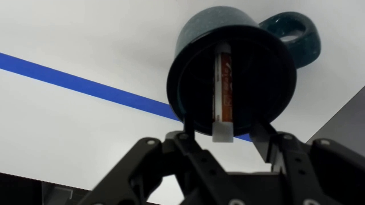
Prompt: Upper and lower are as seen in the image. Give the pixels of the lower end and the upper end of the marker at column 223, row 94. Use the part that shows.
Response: column 223, row 142 and column 222, row 45

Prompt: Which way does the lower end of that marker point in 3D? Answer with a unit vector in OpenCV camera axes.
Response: x=-0.02, y=0.99, z=-0.16

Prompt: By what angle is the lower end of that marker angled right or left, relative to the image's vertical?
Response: right by 1 degree

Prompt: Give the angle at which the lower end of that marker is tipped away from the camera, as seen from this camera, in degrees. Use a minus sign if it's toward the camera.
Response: -12

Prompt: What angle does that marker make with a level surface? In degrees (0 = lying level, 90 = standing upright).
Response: 45 degrees

